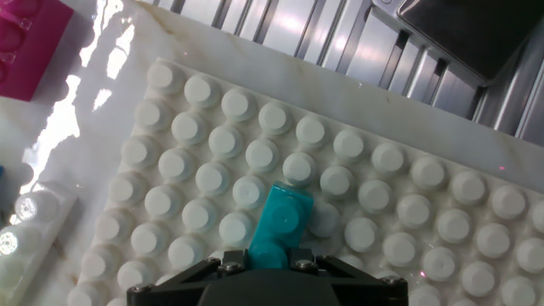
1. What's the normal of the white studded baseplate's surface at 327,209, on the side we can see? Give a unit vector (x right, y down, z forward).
(-0.04, 0.03, -1.00)
